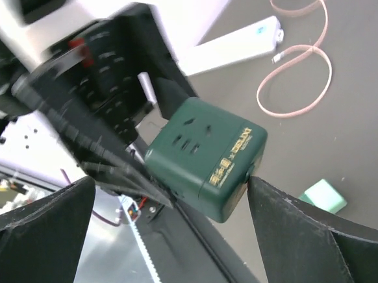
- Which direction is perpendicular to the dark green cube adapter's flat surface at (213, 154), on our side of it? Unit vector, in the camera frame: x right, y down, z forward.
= x=-0.18, y=-0.50, z=-0.85
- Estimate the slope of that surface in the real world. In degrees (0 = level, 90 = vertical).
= 30 deg
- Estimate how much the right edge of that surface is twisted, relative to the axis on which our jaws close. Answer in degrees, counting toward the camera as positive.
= 13
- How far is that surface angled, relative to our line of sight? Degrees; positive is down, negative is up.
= -27
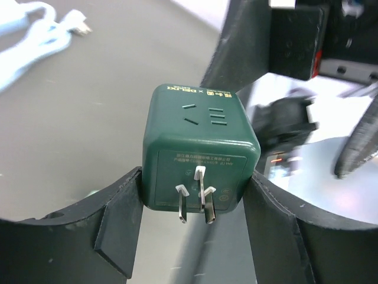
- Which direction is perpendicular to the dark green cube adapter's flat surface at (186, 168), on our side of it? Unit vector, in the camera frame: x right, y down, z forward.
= x=0.04, y=0.57, z=-0.82
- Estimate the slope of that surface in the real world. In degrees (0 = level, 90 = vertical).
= 57 deg
